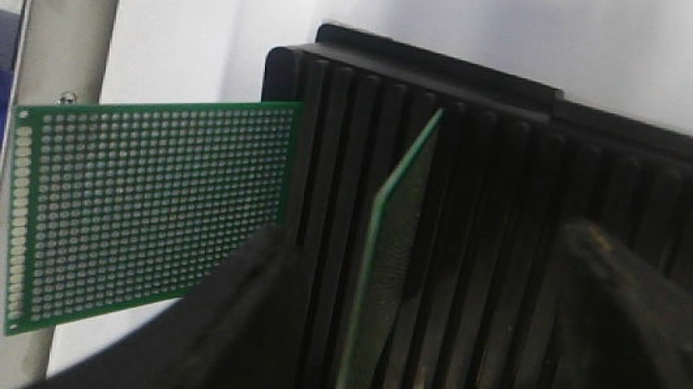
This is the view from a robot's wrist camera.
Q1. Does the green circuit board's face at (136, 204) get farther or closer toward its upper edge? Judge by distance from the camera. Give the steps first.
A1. Normal (right, down, forward): (0.59, 0.37, -0.72)
Result: closer

